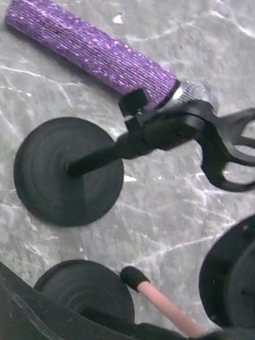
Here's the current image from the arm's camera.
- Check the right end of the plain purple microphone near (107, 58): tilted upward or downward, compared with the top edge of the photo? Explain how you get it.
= Ends: right (215, 112); left (8, 9)
Result: down
